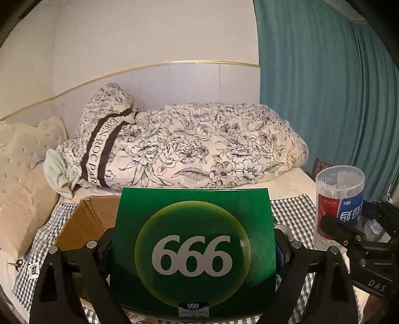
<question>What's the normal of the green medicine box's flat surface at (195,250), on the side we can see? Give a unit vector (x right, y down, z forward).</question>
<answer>(-0.01, -0.55, -0.84)</answer>
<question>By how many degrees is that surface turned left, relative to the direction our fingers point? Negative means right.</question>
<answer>4</answer>
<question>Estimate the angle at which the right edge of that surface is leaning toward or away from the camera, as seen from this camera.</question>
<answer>Toward by 1 degree</answer>
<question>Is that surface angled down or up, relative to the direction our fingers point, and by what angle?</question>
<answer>Up by 45 degrees</answer>
